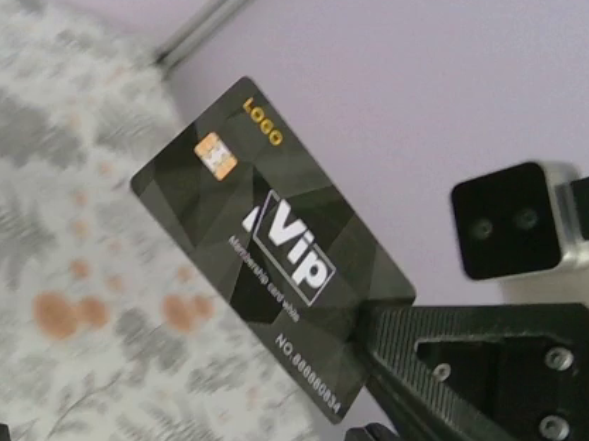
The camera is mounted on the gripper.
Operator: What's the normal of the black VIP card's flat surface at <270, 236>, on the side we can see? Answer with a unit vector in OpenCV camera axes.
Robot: x=0.61, y=-0.20, z=-0.77
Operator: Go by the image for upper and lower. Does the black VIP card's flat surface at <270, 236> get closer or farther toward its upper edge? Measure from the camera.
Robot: farther
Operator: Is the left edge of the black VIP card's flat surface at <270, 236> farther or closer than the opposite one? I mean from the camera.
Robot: closer
